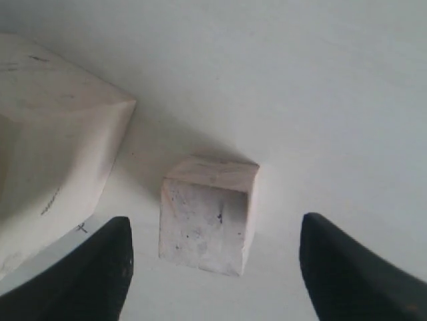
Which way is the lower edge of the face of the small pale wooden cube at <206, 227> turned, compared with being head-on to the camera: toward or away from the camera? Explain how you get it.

Normal (right, down, forward): x=-0.23, y=0.27, z=-0.93
Result: away

